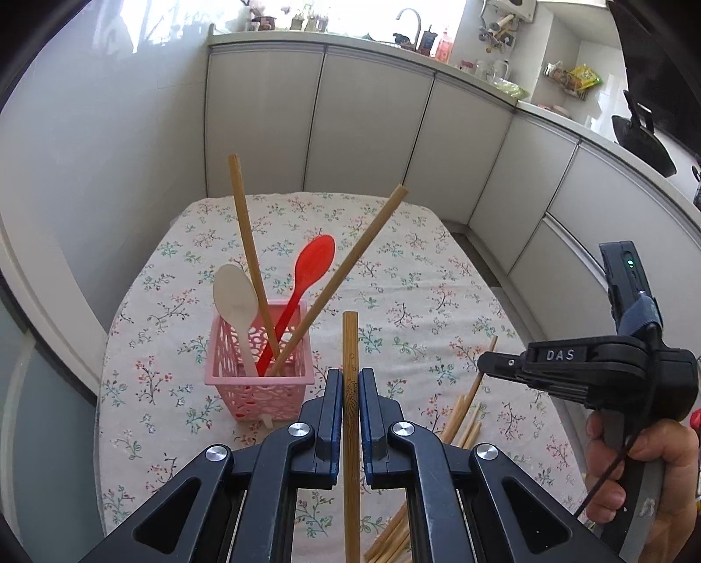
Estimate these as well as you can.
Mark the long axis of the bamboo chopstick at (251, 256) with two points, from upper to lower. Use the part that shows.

(233, 154) and (278, 357)

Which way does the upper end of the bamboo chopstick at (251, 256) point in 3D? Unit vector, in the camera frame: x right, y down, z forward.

x=-0.13, y=-0.94, z=-0.31

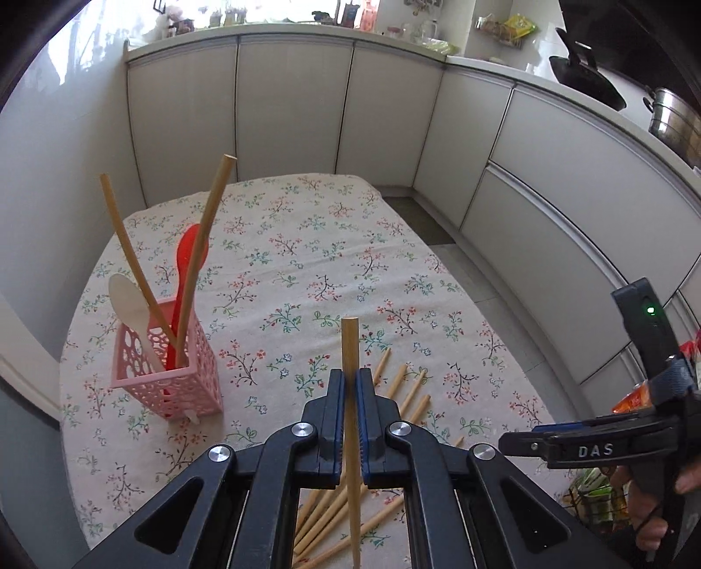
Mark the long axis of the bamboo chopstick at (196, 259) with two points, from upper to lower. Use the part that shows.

(231, 156) and (178, 367)

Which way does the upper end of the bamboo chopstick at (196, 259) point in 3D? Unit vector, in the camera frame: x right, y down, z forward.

x=0.47, y=-0.81, z=-0.34

